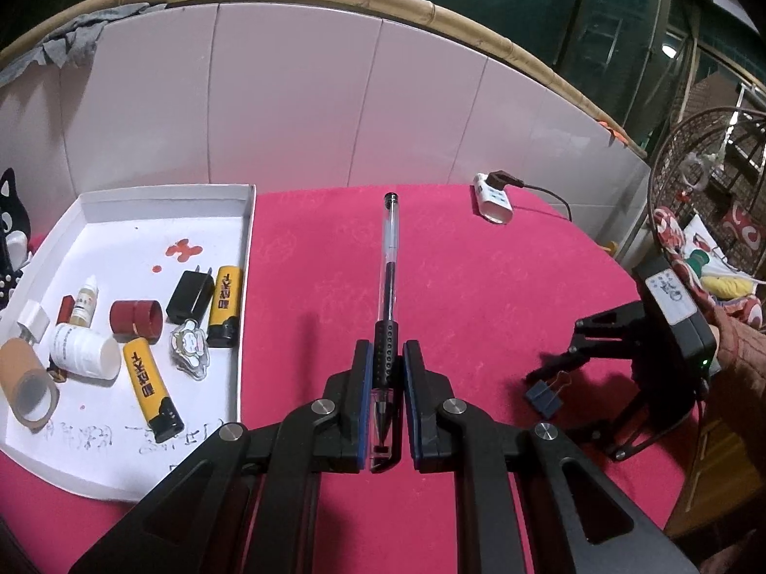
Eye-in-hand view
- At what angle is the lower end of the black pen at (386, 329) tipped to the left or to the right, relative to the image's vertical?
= 3° left
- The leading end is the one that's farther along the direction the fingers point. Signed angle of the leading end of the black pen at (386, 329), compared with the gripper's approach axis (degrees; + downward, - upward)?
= -35
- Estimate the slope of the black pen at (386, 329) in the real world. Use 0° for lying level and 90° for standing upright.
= 8°
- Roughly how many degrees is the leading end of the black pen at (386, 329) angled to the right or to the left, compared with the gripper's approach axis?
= 3° right
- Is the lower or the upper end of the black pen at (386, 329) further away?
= upper
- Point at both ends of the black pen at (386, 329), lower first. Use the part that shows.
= (379, 465) and (392, 192)
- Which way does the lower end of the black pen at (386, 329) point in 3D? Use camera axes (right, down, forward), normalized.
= [-0.05, 0.79, -0.61]
